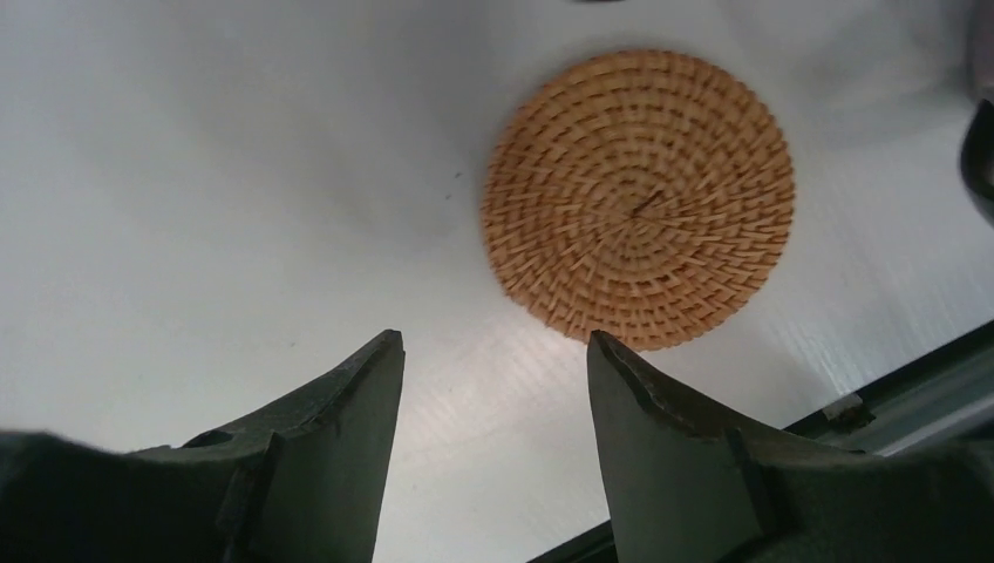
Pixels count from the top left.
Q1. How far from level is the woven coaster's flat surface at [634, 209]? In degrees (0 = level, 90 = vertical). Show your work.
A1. Normal (right, down, forward): (-0.08, 0.34, -0.94)
Up: (-0.06, 0.34, -0.94)
Result: 1°.

